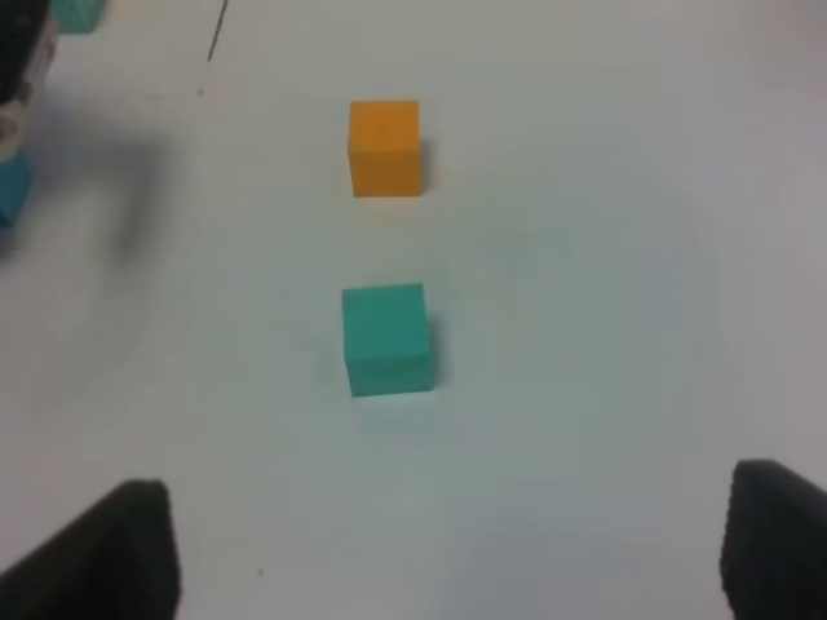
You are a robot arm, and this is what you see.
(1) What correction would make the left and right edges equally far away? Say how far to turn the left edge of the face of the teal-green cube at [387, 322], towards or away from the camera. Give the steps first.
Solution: Normal (right, down, forward): x=0.00, y=-0.52, z=-0.85
Result: turn it towards the camera by 2 degrees
